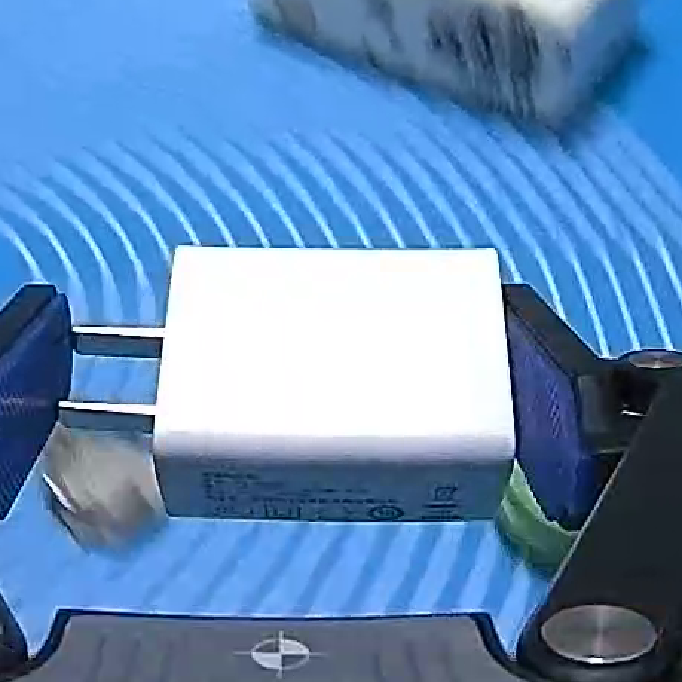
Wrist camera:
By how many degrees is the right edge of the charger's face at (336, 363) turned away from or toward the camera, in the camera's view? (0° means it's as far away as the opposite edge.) toward the camera by 4 degrees
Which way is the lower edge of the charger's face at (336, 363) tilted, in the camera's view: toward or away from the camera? toward the camera
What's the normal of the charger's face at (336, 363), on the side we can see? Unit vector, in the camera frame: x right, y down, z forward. (-0.06, -0.55, -0.83)
